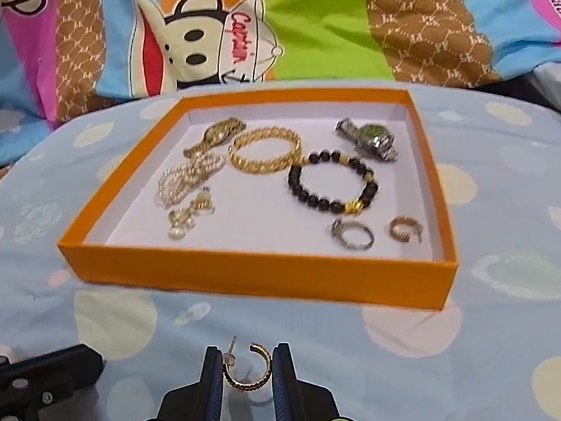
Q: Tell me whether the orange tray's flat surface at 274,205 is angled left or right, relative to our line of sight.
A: Left
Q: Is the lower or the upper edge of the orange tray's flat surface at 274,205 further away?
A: The upper edge
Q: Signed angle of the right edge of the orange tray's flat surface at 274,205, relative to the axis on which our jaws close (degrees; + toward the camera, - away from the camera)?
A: 11
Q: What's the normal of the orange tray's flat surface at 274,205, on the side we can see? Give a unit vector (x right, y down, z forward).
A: [-0.12, -0.76, -0.64]
